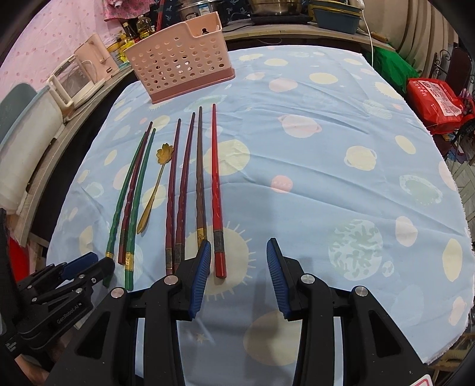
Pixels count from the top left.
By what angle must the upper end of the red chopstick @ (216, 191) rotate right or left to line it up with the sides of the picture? turn it right by 3°
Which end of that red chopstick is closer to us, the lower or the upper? lower
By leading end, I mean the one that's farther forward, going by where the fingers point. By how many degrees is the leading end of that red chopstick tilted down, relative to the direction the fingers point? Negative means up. -44
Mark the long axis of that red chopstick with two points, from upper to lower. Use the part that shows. (214, 104) and (221, 278)
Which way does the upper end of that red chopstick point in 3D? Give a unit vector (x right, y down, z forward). [-0.10, -0.84, 0.54]
